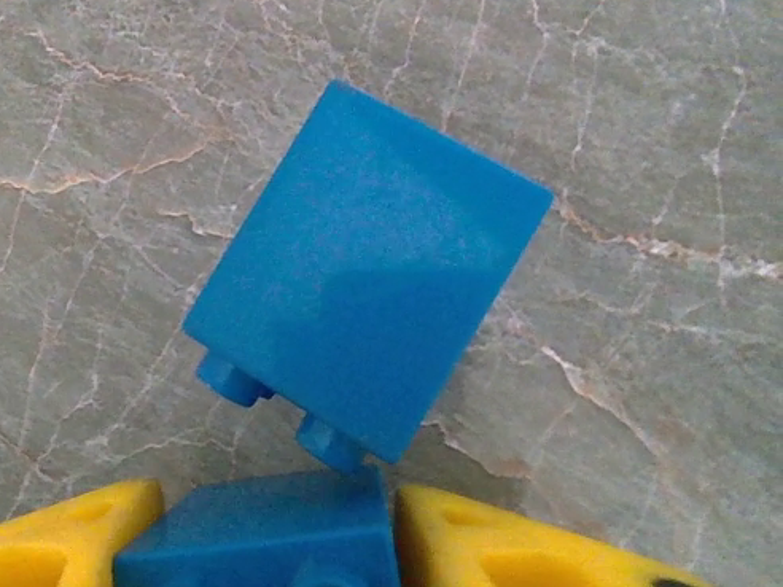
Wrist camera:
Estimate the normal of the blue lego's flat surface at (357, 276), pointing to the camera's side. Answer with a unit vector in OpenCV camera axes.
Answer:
(0.04, -0.10, -0.99)
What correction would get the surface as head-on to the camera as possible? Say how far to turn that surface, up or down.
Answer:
Turn it 8 degrees down.
